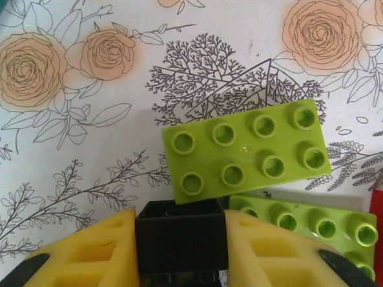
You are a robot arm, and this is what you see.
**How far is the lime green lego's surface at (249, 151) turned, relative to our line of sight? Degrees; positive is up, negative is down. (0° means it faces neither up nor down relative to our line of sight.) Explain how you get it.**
Normal (right, down, forward): [0.03, -0.03, -1.00]
Result: 0

